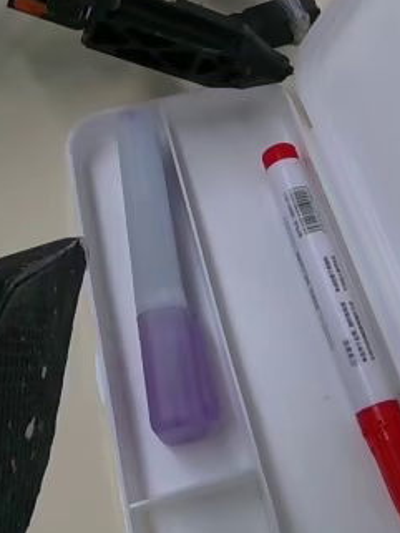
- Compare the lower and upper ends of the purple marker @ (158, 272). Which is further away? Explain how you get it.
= Ends: upper (131, 110); lower (187, 442)
Axis, lower to upper (right, down, forward): x=-0.18, y=-0.81, z=0.56
Result: upper
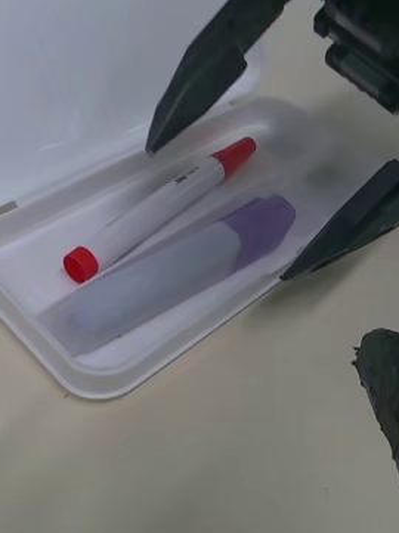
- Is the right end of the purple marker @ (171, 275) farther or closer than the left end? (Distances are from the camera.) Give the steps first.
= Ends: right (293, 210); left (53, 337)
Axis, left to right (right, down, forward): x=0.81, y=-0.43, z=0.40
Result: farther
